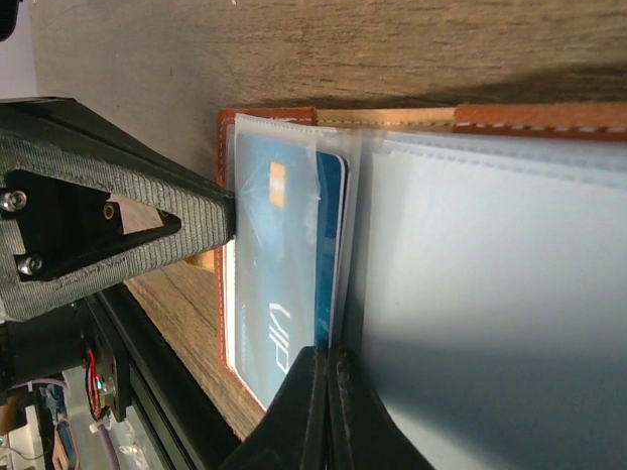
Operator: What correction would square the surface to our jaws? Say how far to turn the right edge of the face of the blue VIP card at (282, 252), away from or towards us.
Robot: turn it 52° away from us
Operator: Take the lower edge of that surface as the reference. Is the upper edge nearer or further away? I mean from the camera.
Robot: nearer
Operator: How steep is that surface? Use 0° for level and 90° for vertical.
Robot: 4°
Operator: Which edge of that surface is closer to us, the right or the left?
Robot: the right edge
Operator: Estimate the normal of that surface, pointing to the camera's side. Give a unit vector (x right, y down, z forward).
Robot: [-0.80, 0.11, -0.58]
